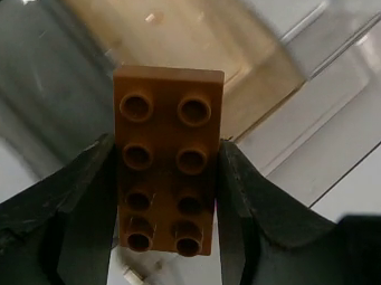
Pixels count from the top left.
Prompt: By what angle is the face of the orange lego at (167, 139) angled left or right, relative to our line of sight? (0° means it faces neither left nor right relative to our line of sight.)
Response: 5 deg left.

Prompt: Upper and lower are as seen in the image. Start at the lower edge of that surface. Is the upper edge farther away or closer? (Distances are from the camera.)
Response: Closer.

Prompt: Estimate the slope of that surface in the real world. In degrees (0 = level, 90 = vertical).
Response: 22 deg.

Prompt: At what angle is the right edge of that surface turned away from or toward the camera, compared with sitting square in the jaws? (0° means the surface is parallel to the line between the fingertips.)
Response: 2 deg toward the camera.

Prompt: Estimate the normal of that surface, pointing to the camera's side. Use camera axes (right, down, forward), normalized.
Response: x=-0.03, y=0.48, z=-0.88

